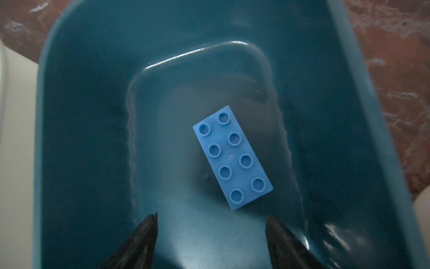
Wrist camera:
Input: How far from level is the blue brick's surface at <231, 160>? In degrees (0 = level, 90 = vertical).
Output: 1°
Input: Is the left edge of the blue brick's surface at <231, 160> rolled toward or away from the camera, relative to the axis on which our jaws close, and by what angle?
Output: 12° away
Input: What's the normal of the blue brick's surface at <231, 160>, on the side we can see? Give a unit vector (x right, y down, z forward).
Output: (-0.16, -0.12, -0.98)
